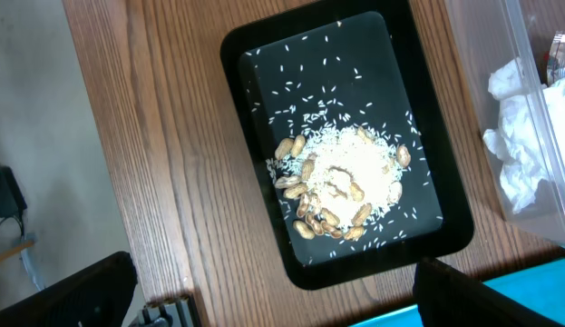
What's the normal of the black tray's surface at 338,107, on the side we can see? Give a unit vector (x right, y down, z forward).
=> x=-0.04, y=0.03, z=-1.00
